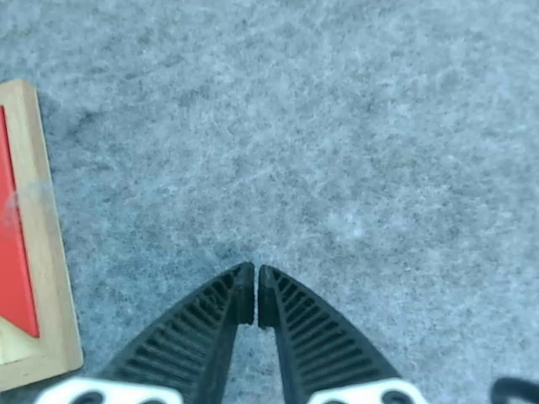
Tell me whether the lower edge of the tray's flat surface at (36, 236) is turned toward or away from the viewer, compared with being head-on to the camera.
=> toward the viewer
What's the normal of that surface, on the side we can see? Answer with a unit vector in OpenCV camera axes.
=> (-0.03, -0.23, -0.97)
